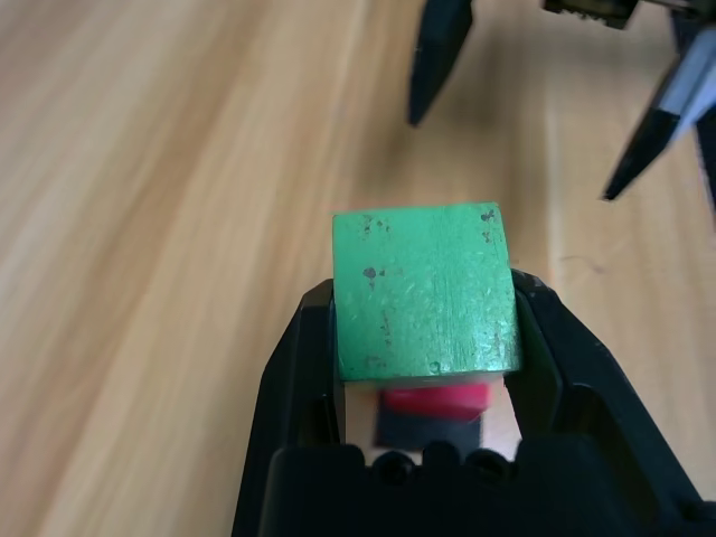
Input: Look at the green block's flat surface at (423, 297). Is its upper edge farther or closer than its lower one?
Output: farther
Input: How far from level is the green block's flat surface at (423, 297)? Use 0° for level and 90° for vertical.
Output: 12 degrees
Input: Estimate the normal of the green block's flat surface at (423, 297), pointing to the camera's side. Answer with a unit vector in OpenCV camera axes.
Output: (-0.08, -0.28, -0.96)
